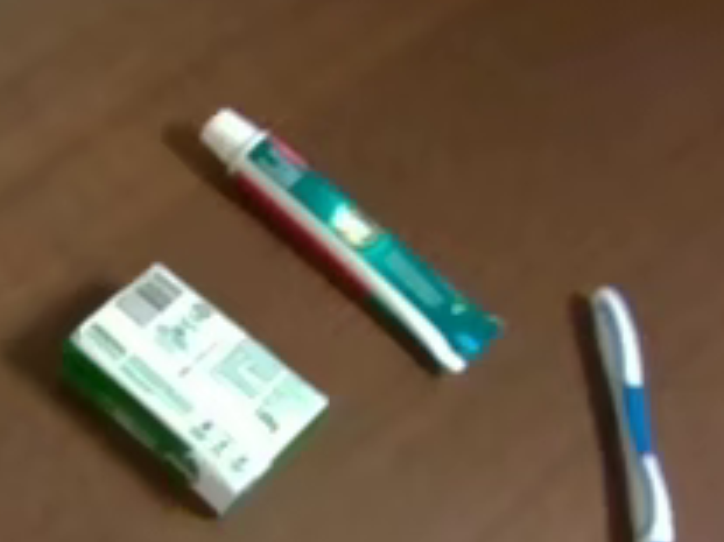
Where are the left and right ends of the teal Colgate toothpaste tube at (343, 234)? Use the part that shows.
(209, 121) and (480, 352)
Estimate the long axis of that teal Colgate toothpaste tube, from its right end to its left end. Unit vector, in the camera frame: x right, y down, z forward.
(-0.74, -0.67, 0.07)
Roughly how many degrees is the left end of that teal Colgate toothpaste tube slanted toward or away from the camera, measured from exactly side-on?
6° away.
